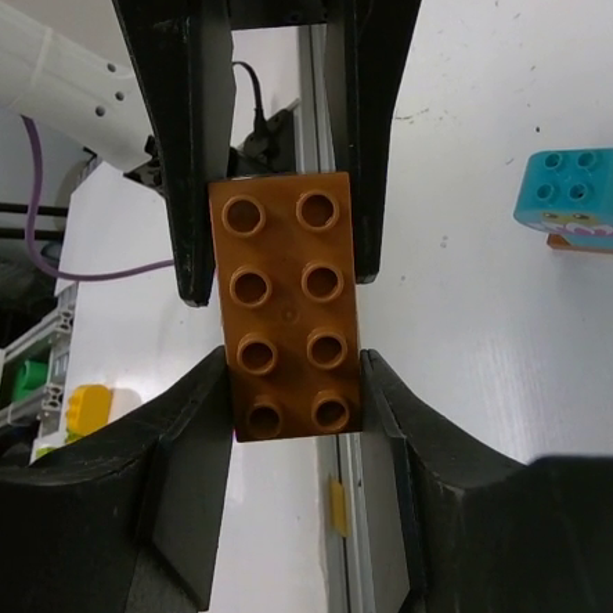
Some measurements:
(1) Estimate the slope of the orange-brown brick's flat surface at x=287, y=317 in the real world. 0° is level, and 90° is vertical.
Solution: 54 degrees
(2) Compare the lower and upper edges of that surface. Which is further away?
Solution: the lower edge
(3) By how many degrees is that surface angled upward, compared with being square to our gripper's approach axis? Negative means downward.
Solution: 39
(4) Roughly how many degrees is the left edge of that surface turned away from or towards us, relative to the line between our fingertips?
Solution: towards us by 2 degrees
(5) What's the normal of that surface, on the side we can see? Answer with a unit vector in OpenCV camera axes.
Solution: (0.01, 0.22, -0.98)
